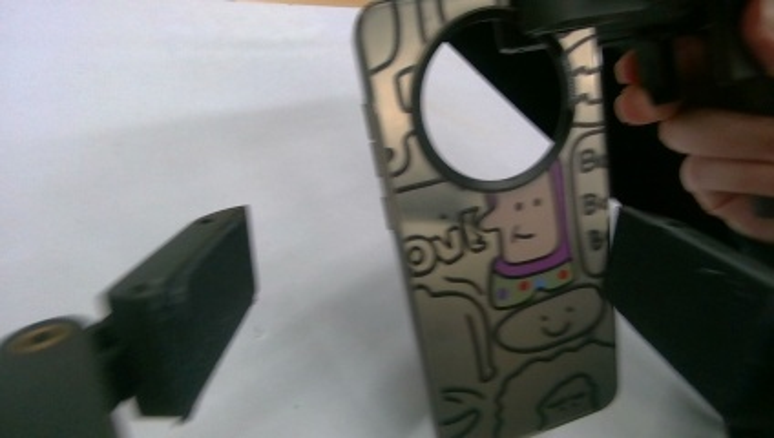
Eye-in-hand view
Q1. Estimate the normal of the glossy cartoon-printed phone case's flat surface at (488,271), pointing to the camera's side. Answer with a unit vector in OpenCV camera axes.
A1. (0.20, 0.18, -0.96)

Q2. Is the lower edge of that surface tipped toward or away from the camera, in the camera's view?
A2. Away.

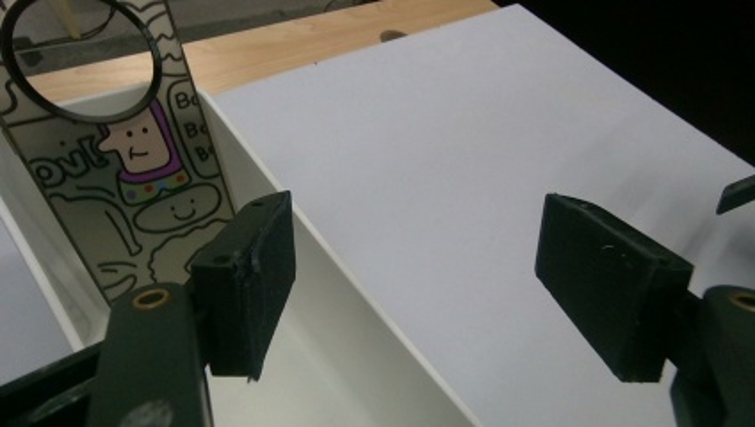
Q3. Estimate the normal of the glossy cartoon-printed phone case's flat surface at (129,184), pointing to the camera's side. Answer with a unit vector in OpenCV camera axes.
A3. (0.60, 0.34, -0.73)

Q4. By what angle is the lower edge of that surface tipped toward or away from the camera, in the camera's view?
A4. Away by 16°.

